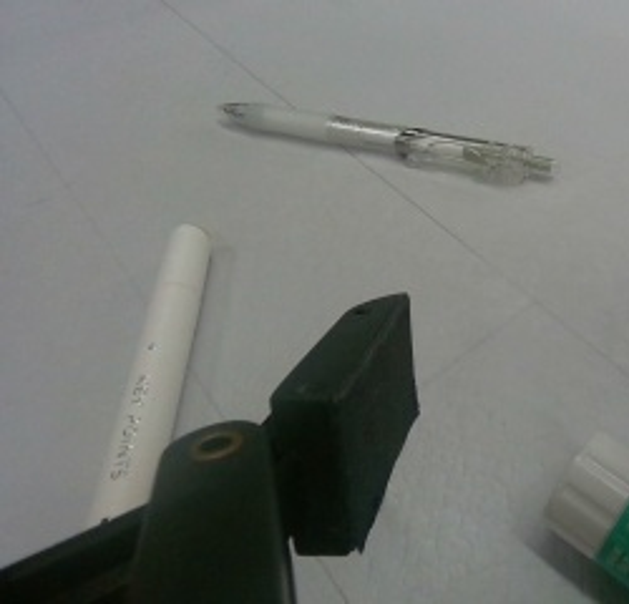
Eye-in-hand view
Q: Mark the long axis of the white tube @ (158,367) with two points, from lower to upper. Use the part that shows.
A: (115,524) and (197,227)
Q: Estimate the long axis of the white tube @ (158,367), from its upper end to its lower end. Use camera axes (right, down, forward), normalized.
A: [-0.04, 0.75, -0.67]
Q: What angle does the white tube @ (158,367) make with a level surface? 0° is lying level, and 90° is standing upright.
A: 1°
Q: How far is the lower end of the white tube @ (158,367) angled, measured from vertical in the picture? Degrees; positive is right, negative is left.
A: -16
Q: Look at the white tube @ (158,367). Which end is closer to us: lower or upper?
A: lower
